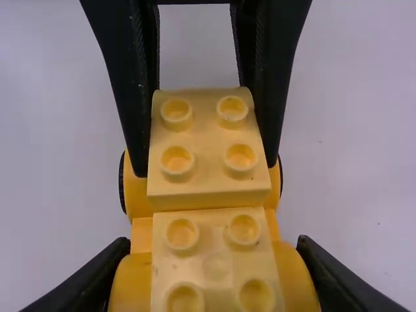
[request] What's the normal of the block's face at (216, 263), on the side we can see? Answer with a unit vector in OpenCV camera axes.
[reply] x=-0.02, y=-0.54, z=-0.84
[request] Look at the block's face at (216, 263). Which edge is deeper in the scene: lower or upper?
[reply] Upper
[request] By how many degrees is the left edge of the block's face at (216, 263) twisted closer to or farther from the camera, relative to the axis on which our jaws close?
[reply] Closer by 1 degree
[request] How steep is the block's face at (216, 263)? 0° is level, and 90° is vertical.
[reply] 3 degrees
